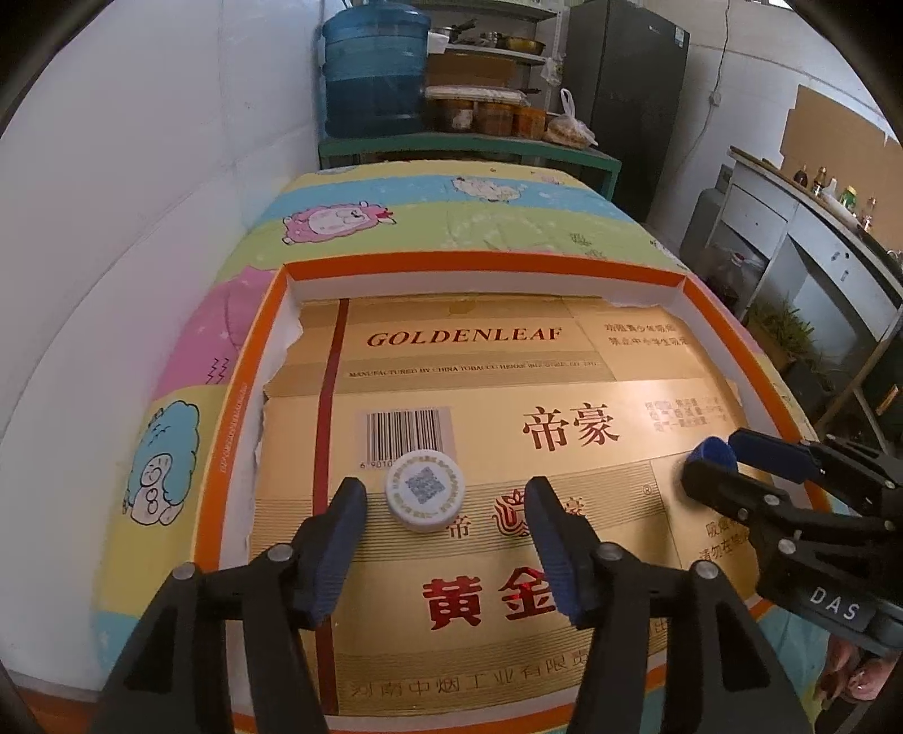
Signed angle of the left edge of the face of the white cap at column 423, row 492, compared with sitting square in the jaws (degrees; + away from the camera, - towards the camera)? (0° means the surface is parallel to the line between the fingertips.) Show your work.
Normal (right, down, forward): (0.10, -0.58, -0.81)
Line between the fingertips: (1.00, 0.01, 0.03)
Result: -4

